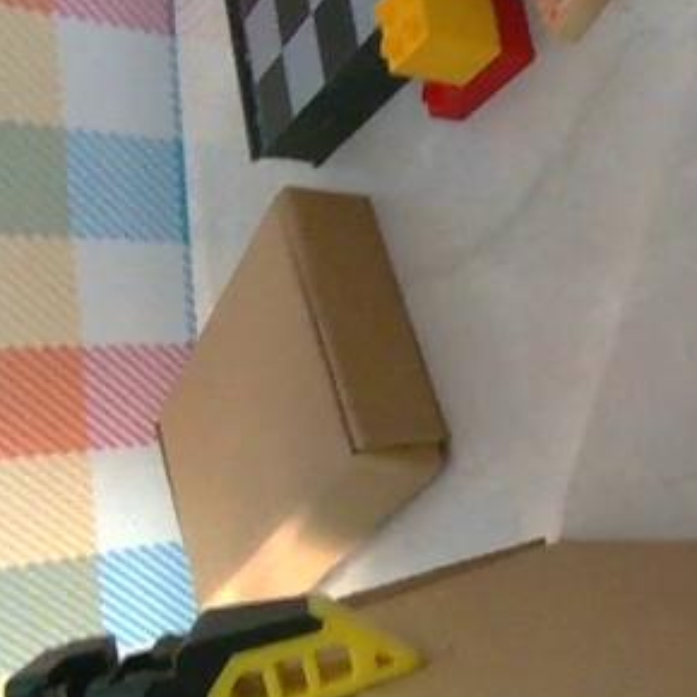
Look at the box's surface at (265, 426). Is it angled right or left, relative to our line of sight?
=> Left.
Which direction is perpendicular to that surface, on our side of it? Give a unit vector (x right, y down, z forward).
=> x=-0.88, y=0.03, z=-0.47
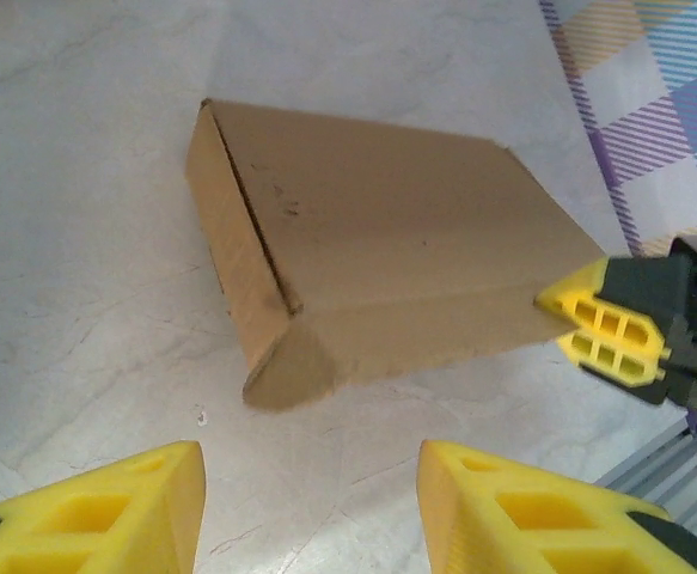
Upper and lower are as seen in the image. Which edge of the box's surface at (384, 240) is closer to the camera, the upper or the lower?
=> Lower.
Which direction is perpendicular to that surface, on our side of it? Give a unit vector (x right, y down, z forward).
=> x=0.43, y=-0.64, z=-0.64
